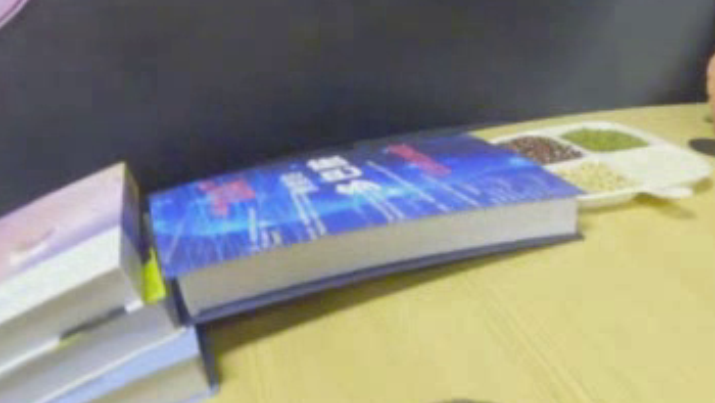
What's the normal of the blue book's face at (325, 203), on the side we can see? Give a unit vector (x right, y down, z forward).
x=-0.11, y=-0.92, z=-0.38
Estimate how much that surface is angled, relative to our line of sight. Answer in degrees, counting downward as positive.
-68
